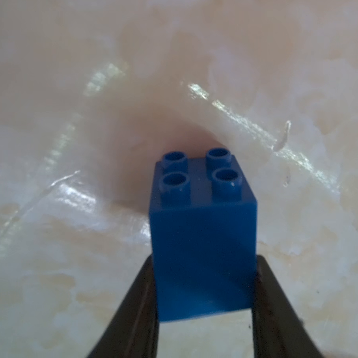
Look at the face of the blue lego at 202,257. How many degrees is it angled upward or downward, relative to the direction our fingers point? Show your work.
Normal (right, down, forward): [0.00, 0.41, -0.91]
Fingers: [0.07, -0.63, 0.77]
Result: up by 15 degrees
